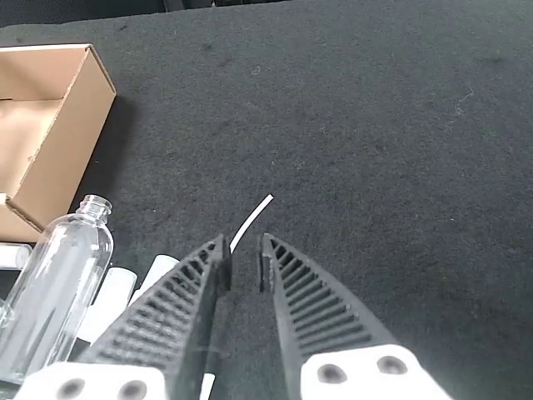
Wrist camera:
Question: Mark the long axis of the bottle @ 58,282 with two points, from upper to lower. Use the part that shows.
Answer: 94,195 and 19,384

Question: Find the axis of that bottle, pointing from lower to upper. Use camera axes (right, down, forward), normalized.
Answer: [0.12, -0.86, 0.49]

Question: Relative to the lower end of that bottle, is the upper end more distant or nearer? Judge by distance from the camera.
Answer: More distant

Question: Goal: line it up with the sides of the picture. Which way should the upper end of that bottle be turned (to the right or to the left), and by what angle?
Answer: Turn it 22 deg to the left

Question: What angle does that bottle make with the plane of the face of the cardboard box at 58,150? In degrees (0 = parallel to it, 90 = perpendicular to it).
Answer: 2 deg

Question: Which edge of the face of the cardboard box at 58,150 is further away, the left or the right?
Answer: The right edge

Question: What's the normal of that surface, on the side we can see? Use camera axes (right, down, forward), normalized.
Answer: [0.99, 0.02, -0.14]

